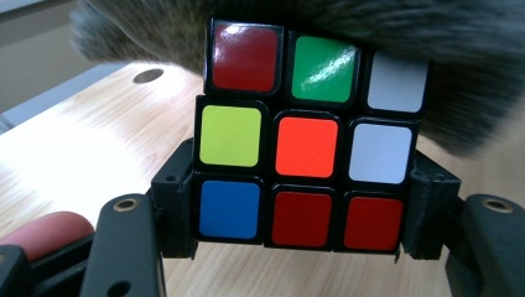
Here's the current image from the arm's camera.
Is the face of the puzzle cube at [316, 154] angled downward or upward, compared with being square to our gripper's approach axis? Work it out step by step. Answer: Normal (right, down, forward): x=-0.01, y=0.13, z=-0.99
Fingers: x=0.00, y=-0.30, z=0.95
Result: up
